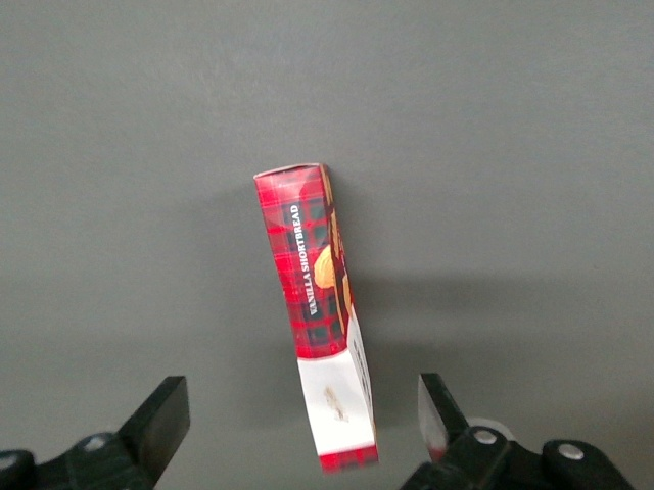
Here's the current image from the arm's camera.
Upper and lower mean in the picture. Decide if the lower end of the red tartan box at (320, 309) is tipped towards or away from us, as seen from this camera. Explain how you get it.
Ends: lower (352, 467); upper (291, 166)
Axis, upper to lower (right, down, forward): x=0.19, y=0.96, z=0.19
Result: away
